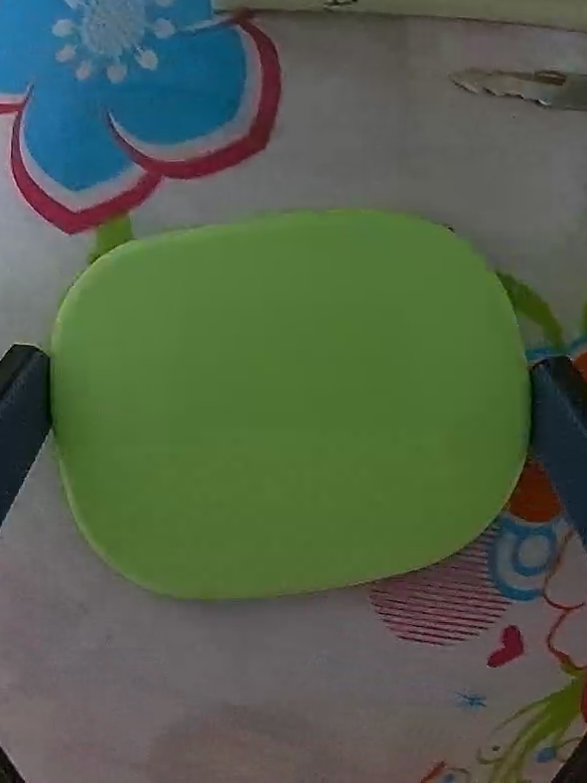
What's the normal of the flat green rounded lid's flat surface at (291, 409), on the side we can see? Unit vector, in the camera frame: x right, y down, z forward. [0.01, 0.08, -1.00]
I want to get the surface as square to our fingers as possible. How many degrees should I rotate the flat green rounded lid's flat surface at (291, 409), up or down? turn it down by 30 degrees
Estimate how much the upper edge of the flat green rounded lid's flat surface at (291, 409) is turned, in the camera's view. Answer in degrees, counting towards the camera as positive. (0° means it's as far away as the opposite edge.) 6
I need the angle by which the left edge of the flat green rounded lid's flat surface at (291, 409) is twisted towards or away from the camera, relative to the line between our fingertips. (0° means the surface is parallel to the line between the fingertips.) away from the camera by 1 degree
